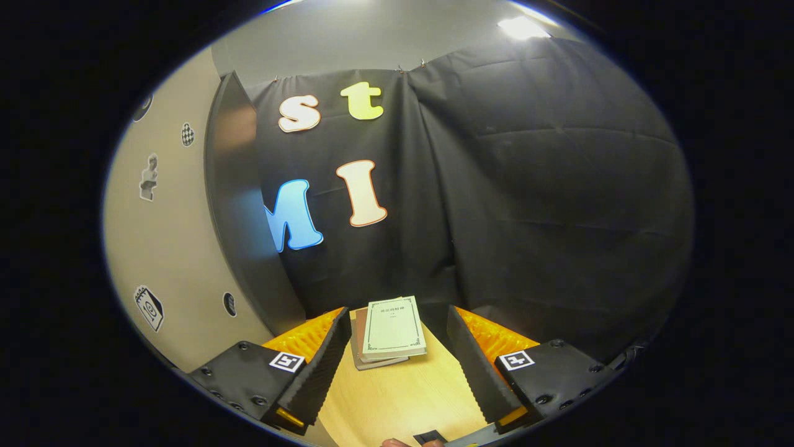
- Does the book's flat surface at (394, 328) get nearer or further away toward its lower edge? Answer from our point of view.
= Nearer
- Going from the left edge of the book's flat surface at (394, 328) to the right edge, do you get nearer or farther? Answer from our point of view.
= Nearer
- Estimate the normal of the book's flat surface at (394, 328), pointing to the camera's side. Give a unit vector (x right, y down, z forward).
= (-0.22, -0.89, -0.40)
